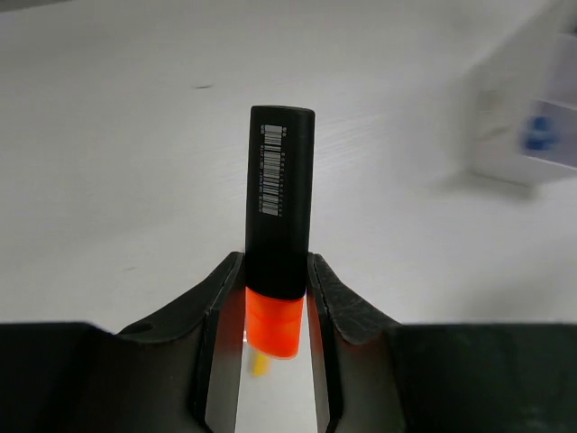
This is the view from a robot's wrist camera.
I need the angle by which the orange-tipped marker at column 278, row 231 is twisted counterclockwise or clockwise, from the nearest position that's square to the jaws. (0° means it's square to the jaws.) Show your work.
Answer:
Ends: upper column 286, row 107; lower column 270, row 358
Axis, lower to upper (right, down, forward): x=0.07, y=-0.95, z=-0.30
Fingers: x=0.00, y=-0.77, z=0.64
Result: Clockwise by 5 degrees
